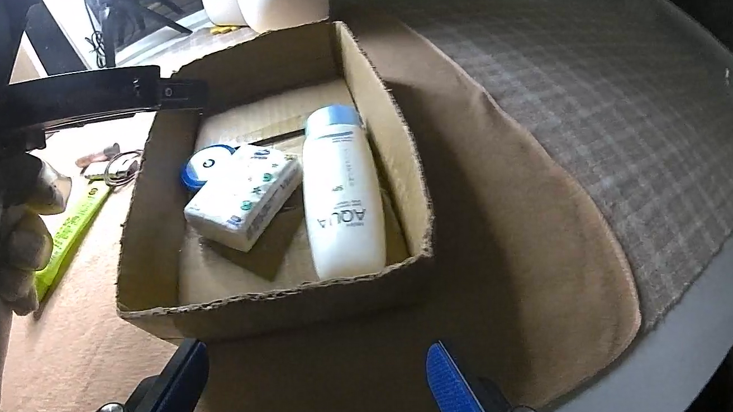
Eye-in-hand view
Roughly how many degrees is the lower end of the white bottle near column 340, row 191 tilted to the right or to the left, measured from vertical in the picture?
right by 6°
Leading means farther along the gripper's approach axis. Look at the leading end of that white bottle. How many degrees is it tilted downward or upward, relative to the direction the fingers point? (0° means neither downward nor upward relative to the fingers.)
up by 45°
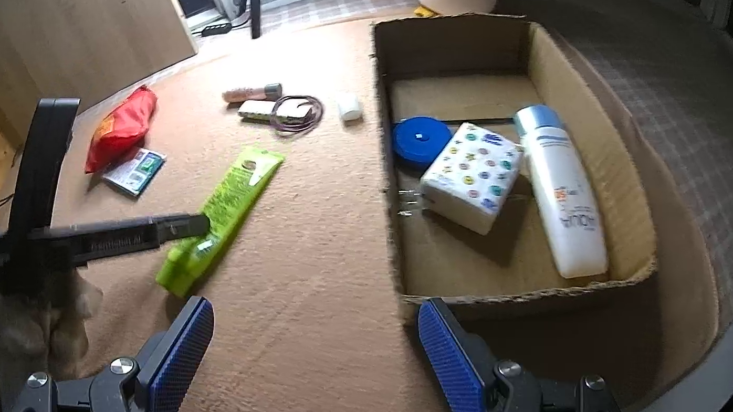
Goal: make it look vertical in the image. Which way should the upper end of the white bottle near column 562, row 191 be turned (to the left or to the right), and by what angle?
turn it right by 16°
